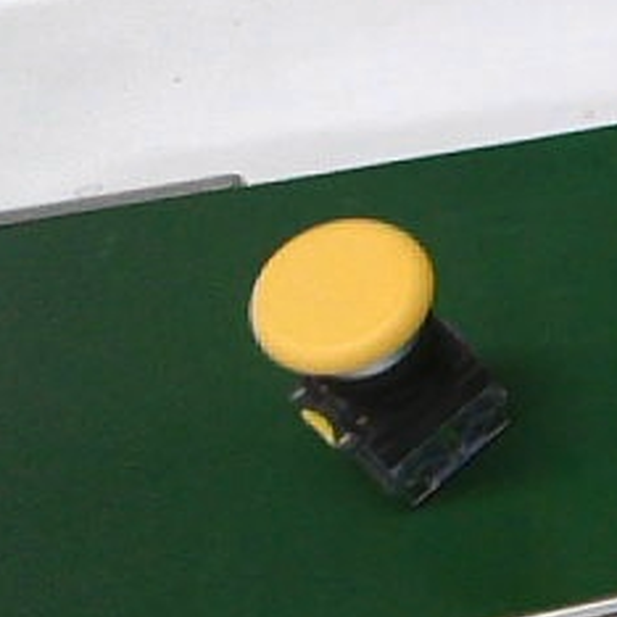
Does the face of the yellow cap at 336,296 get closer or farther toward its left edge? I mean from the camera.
Farther
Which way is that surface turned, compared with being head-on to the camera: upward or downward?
Up
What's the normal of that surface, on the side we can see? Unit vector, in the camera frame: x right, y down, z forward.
(-0.31, -0.47, -0.82)
